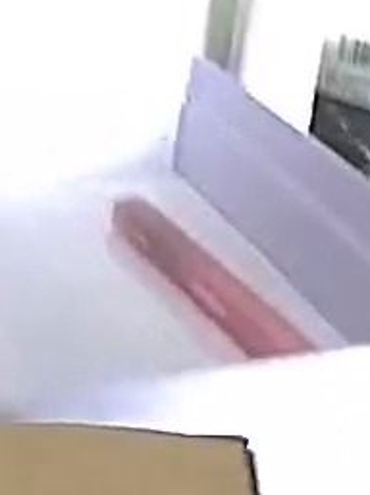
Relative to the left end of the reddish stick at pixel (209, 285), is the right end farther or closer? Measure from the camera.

closer

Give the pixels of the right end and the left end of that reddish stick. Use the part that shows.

(301, 366) and (116, 205)

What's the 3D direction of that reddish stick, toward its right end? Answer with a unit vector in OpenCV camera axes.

(0.54, 0.46, -0.71)

